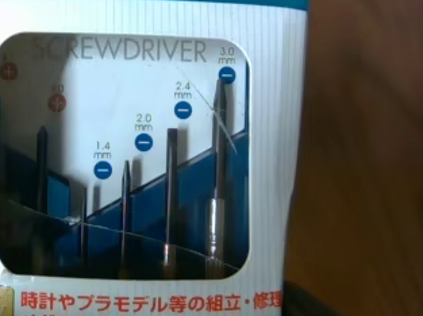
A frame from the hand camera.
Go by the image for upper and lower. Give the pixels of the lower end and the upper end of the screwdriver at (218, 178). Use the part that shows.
(213, 279) and (222, 78)
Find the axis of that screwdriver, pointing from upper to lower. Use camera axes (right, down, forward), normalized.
x=-0.04, y=1.00, z=-0.08
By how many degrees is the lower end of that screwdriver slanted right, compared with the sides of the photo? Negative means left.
-3
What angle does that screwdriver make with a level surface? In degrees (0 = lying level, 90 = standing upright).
4°.
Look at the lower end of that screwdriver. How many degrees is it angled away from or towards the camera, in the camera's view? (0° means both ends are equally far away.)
2° towards.
